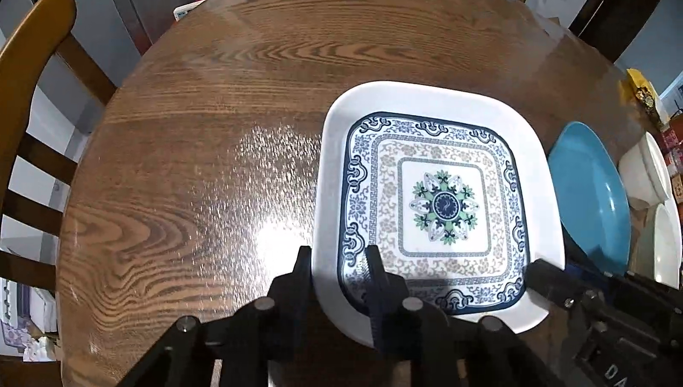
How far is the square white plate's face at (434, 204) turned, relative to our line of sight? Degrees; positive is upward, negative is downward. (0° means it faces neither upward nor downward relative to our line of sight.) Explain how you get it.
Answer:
Normal (right, down, forward): (0.03, -0.35, -0.94)
Result: 19
